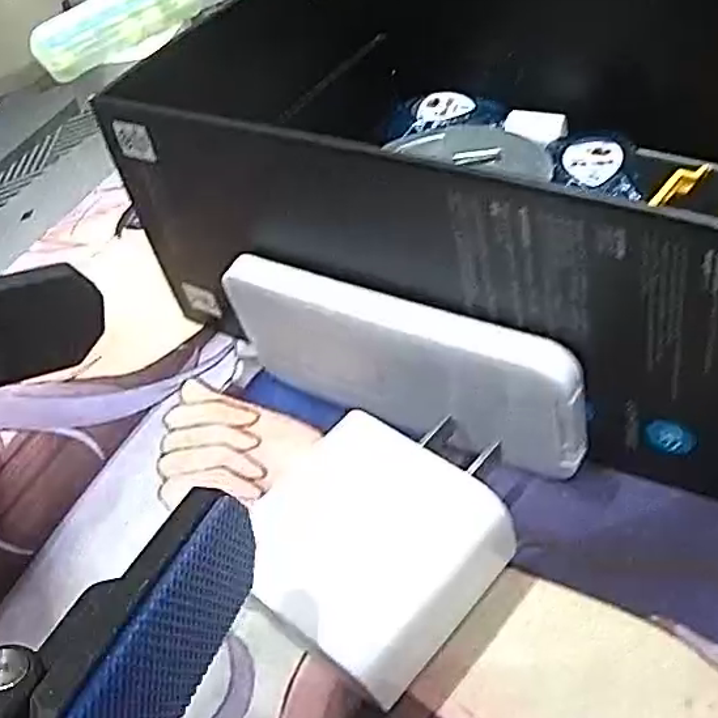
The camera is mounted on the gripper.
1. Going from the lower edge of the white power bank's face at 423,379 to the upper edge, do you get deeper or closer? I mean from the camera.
closer
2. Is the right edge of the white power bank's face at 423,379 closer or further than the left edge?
closer
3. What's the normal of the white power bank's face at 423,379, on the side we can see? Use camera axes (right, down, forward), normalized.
x=-0.53, y=0.69, z=-0.50
